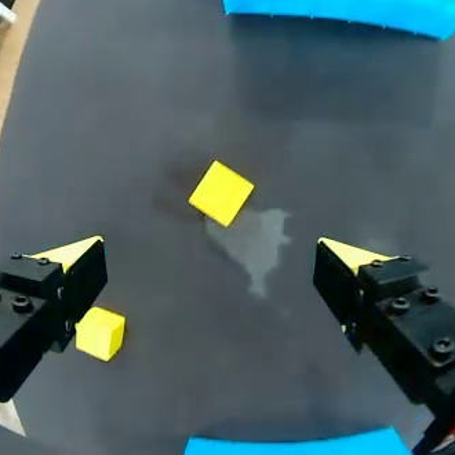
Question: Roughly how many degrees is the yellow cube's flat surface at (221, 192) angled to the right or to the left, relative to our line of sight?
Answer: 4° left

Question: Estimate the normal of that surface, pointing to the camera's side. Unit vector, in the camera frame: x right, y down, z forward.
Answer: x=-0.05, y=0.11, z=-0.99

